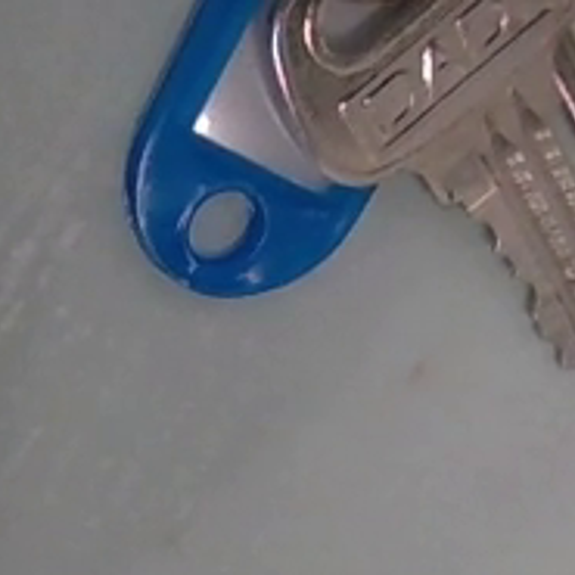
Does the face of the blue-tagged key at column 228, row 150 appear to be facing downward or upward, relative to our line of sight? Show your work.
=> Normal (right, down, forward): [0.27, 0.28, -0.92]
Result: down
